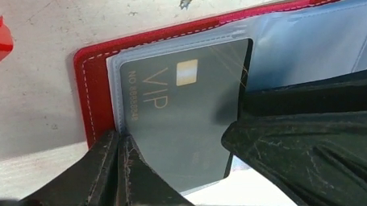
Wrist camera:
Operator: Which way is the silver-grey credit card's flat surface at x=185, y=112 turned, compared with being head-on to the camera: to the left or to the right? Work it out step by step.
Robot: Normal (right, down, forward): x=0.46, y=0.55, z=-0.70
Result: To the right
